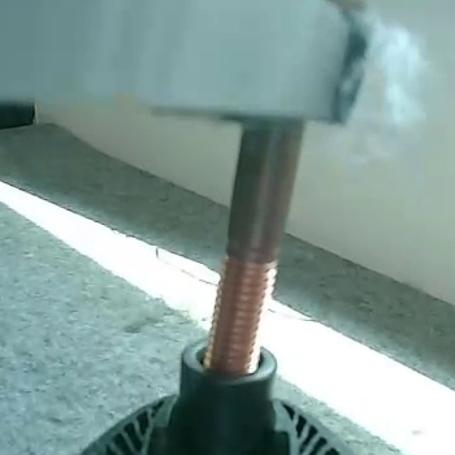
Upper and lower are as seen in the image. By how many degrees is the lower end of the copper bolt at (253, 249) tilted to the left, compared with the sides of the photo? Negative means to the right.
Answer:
11
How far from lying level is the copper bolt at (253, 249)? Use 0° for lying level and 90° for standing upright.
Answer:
86°
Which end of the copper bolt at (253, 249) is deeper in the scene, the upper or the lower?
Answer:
The lower end
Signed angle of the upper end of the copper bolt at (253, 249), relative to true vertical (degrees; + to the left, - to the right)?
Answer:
-2
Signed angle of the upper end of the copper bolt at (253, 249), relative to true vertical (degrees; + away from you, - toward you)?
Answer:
3
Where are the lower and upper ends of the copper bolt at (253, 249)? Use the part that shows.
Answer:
(227, 374) and (279, 119)
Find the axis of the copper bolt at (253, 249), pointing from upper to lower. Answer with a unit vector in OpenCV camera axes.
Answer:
(-0.17, 0.92, 0.34)
